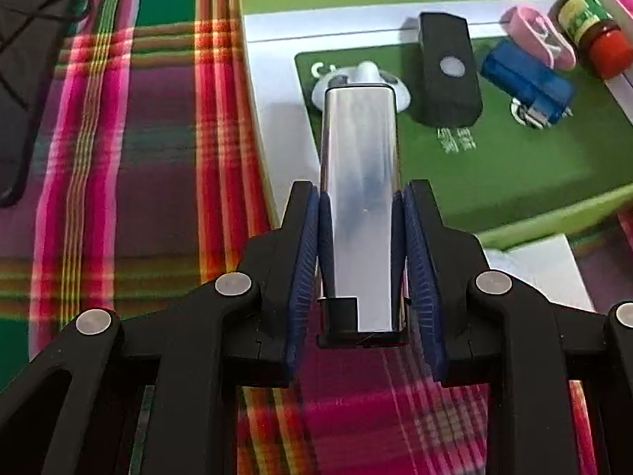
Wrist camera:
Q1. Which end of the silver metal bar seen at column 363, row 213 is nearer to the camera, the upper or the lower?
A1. The lower end.

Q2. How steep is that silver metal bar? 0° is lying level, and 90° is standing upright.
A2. 8 degrees.

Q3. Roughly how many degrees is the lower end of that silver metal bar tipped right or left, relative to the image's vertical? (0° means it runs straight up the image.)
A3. Right by 2 degrees.

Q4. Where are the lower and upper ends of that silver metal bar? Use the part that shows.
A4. column 368, row 342 and column 358, row 84

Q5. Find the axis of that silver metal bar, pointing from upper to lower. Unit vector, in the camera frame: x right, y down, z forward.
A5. (-0.01, 0.97, -0.26)

